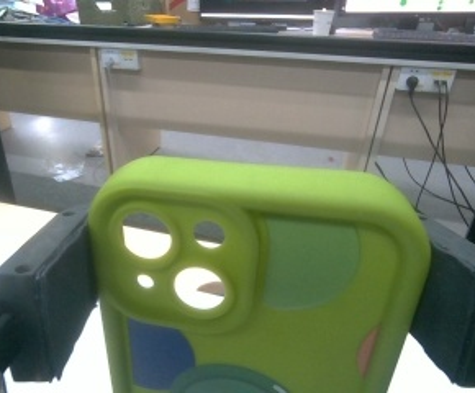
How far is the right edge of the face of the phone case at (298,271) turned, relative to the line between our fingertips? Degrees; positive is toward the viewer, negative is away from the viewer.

9

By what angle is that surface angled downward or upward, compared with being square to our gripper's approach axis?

0°

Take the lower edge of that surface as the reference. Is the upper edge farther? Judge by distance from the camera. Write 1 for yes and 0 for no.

0

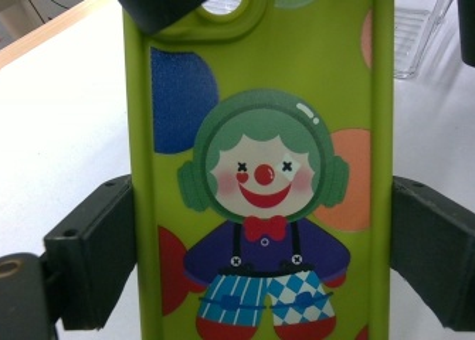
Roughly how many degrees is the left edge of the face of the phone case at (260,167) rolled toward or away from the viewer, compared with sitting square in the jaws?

0°

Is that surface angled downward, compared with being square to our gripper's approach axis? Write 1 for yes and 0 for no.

0

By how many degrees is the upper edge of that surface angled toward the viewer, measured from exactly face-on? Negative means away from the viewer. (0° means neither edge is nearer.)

6

